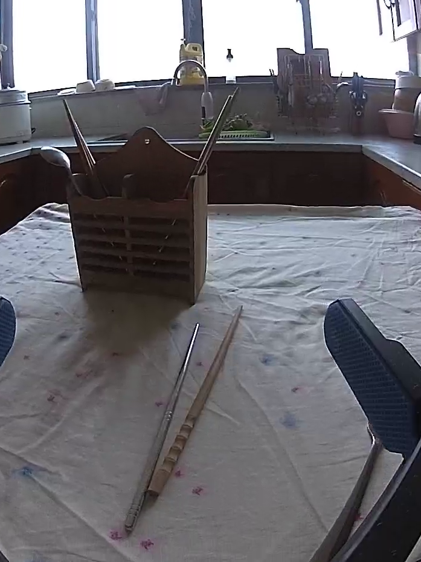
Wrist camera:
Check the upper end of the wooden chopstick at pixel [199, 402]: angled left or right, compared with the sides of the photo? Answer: right
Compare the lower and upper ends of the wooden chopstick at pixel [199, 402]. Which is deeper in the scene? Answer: upper
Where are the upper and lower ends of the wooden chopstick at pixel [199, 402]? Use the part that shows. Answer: [241, 305] and [151, 494]
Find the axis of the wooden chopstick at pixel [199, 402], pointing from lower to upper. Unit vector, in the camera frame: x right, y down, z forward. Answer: [0.26, -0.43, 0.87]
